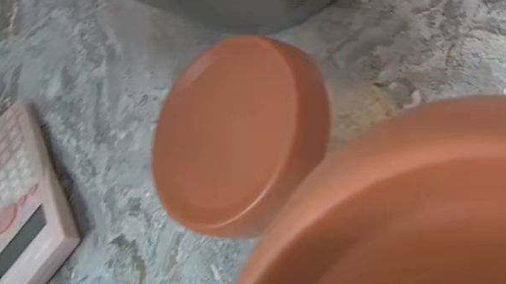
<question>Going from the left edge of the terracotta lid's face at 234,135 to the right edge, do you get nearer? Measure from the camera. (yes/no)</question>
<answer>Yes.</answer>
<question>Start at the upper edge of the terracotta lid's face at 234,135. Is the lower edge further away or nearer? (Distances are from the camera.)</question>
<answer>Nearer.</answer>
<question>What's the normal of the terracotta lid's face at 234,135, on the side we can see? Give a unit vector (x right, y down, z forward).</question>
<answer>(-0.65, -0.20, -0.74)</answer>
